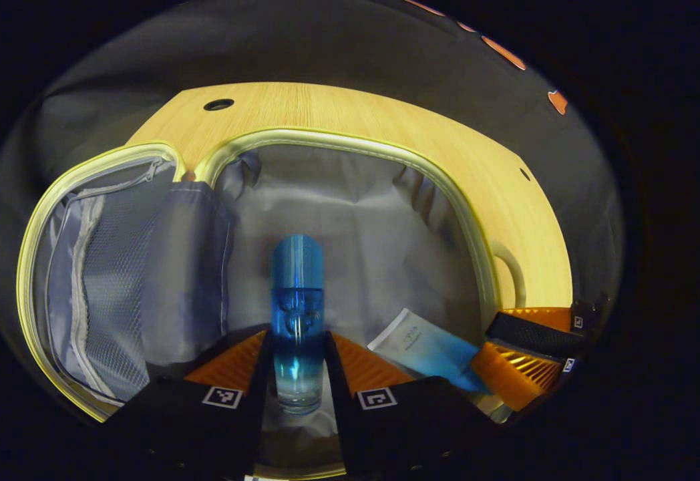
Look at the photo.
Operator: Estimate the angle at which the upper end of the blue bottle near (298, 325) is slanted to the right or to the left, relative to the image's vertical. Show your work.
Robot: Ends: upper (297, 234); lower (299, 414)
Result: 1° left
